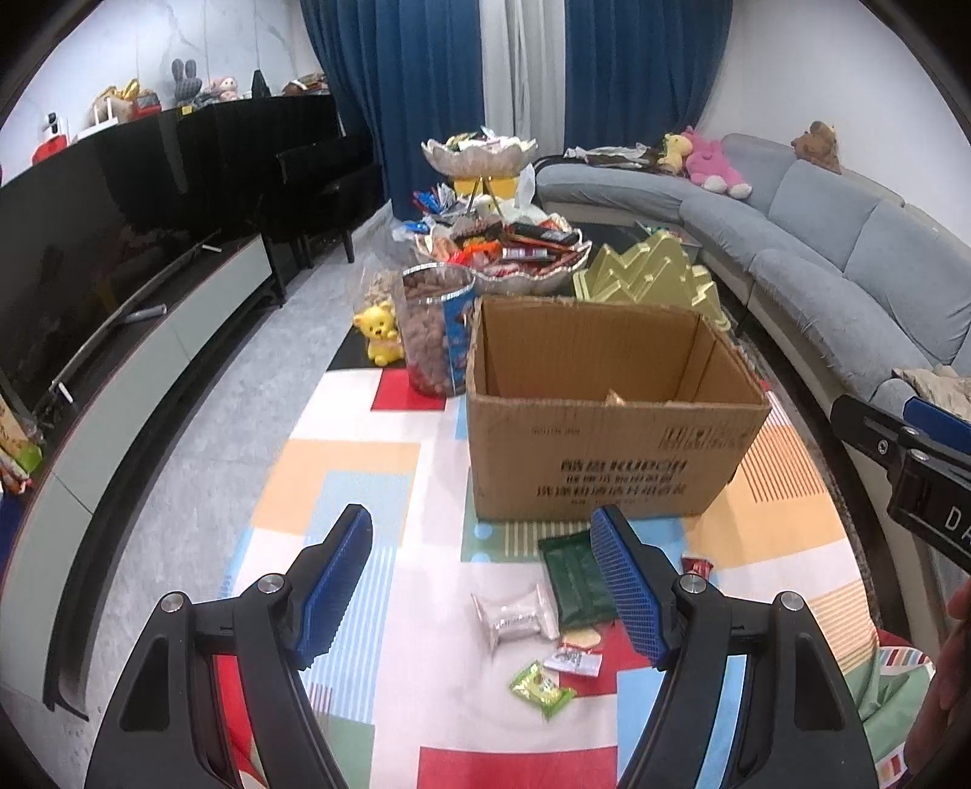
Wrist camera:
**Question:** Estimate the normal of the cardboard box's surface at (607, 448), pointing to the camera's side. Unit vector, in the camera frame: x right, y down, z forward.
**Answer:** x=-0.06, y=0.66, z=-0.75

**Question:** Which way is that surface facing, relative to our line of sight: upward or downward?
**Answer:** Down.

